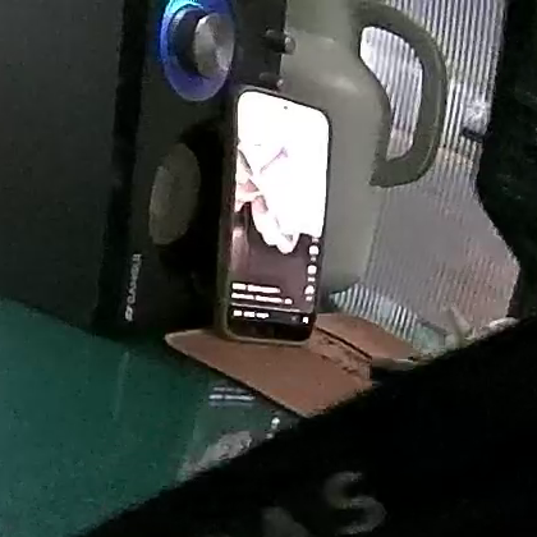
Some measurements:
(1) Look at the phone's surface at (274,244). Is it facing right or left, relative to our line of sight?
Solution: Right
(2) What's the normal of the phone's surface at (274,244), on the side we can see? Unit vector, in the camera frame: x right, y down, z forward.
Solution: [0.68, 0.17, -0.71]
